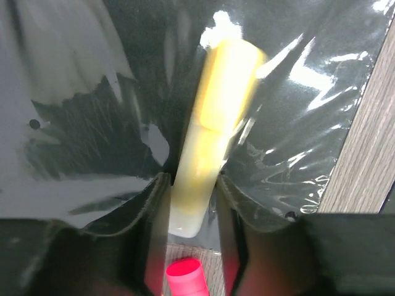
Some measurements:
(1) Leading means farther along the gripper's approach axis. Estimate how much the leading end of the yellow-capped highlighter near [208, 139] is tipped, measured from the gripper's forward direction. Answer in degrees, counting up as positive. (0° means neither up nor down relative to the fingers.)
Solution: 58
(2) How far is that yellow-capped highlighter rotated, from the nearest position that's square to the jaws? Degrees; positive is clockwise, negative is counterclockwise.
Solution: 20
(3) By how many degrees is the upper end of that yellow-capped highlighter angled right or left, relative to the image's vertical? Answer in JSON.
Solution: {"direction": "right", "degrees": 19}
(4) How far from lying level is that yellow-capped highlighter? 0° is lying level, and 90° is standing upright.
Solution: 1 degree
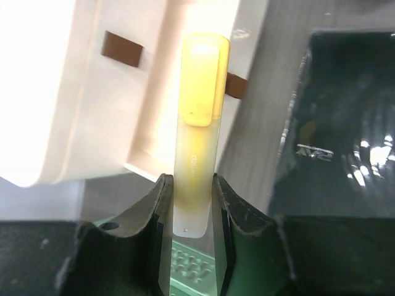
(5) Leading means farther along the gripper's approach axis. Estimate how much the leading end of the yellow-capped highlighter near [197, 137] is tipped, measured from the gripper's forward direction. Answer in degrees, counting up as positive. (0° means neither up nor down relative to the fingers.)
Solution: 60
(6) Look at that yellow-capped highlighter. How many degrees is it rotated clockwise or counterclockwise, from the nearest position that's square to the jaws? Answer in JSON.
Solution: {"direction": "clockwise", "degrees": 6}
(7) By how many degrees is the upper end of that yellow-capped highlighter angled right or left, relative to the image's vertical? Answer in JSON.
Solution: {"direction": "right", "degrees": 5}
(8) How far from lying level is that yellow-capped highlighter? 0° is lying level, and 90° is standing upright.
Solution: 15 degrees
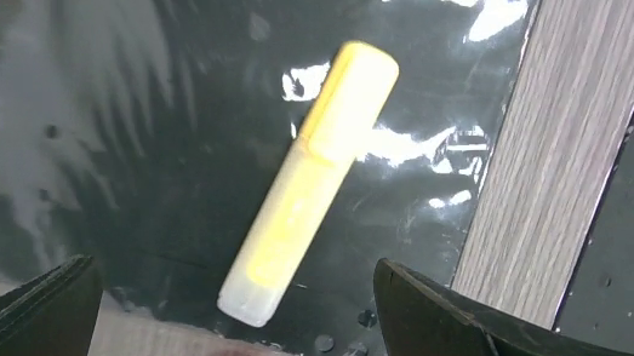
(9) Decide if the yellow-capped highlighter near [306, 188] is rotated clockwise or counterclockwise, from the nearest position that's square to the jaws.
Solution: clockwise
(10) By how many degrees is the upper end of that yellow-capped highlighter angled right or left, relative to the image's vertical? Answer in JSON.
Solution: {"direction": "right", "degrees": 27}
